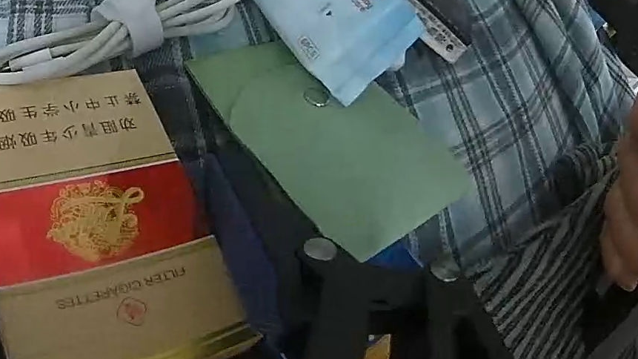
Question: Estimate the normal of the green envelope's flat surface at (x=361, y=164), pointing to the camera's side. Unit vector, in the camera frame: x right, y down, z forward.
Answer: (0.33, -0.53, -0.78)

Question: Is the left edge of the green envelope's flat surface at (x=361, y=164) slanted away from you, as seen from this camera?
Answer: no

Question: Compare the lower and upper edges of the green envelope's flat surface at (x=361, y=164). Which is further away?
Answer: the upper edge

